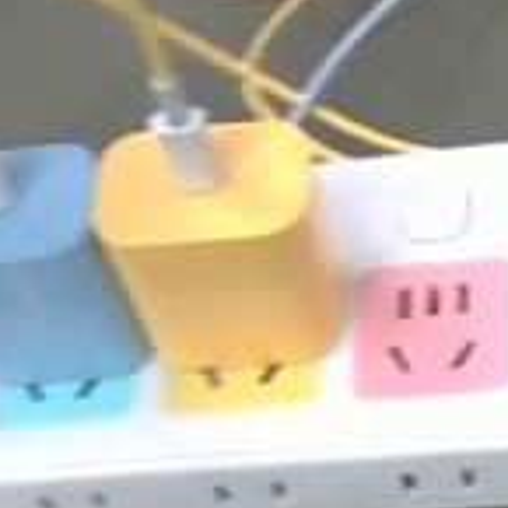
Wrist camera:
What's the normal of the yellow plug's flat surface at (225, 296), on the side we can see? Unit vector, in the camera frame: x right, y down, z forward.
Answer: [-0.03, 0.76, -0.65]
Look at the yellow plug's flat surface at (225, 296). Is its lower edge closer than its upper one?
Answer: No.
